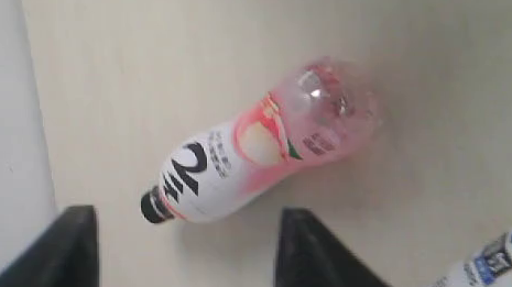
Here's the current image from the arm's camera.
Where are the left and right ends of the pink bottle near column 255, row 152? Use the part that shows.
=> column 143, row 214 and column 372, row 88
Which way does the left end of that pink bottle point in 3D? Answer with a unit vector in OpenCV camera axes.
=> (-0.76, 0.43, 0.49)
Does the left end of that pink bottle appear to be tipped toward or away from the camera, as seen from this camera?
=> away
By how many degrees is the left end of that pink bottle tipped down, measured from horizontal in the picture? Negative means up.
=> 29
